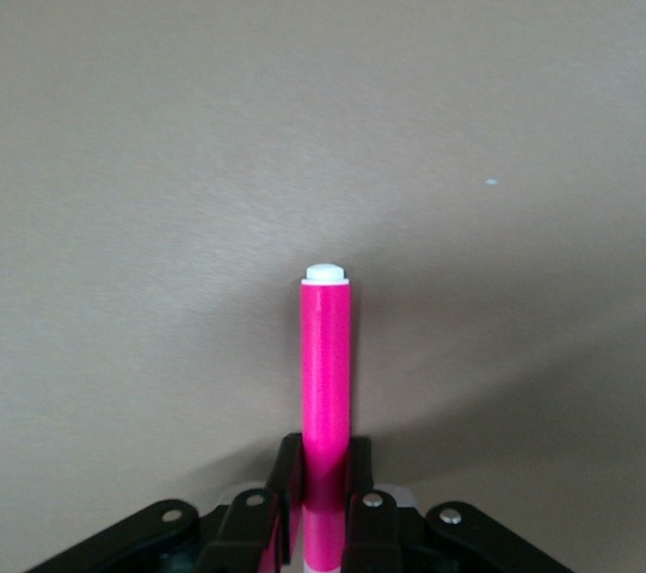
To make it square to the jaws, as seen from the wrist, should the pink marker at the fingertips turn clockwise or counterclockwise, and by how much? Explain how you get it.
Ends: lower (325, 572); upper (325, 264)
Axis, upper to lower (right, down, forward): (0.00, 1.00, 0.09)
Fingers: (0.07, -0.08, 0.99)
Result: Turn it 2 degrees counterclockwise

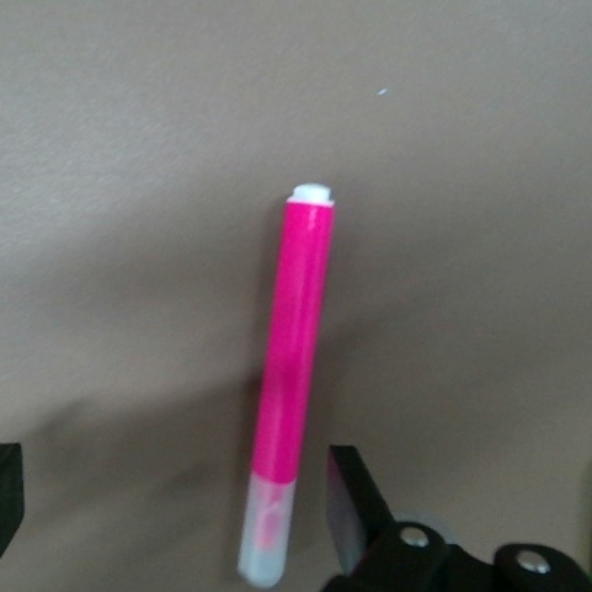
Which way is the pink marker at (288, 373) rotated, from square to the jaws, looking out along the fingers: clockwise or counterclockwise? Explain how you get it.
Ends: upper (315, 184); lower (258, 586)
Axis, lower to upper (right, down, forward): (0.14, -0.98, -0.15)
Fingers: (-0.15, -0.17, 0.97)
Result: Clockwise

